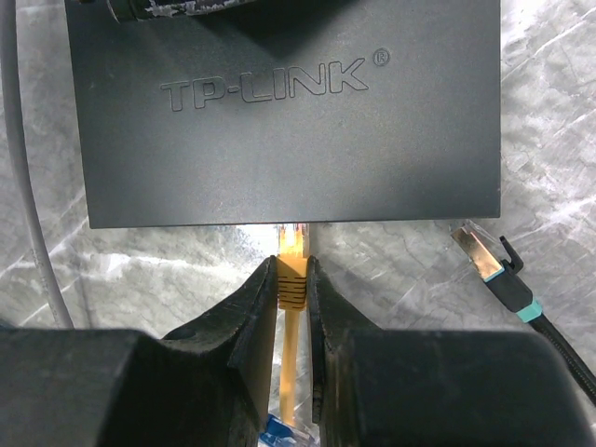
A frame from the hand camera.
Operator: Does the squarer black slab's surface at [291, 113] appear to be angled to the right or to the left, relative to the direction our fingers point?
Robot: to the left
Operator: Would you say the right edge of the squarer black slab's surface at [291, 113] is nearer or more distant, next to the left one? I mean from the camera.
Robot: nearer
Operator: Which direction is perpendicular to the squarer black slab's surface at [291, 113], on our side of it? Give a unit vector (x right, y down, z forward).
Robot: x=-0.22, y=0.11, z=-0.97
